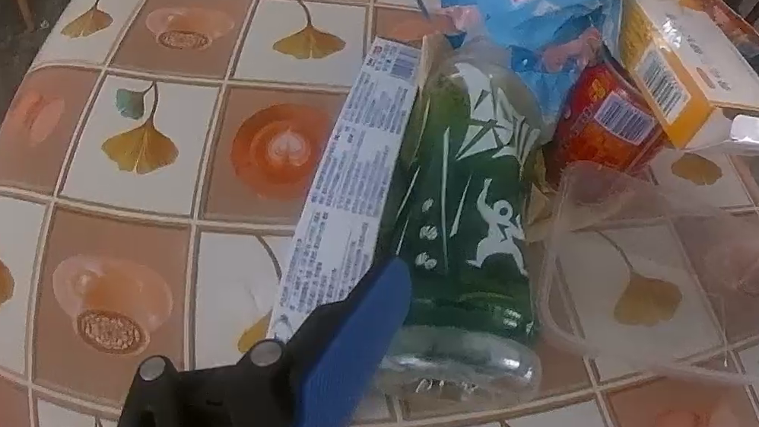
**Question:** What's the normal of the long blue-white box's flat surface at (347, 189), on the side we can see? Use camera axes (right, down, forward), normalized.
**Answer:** (0.04, -0.53, -0.85)

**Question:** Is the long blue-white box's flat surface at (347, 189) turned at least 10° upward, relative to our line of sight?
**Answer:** Yep

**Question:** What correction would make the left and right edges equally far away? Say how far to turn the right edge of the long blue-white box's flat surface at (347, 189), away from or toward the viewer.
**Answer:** 0°

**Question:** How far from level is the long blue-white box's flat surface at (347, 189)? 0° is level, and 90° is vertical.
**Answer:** 2°

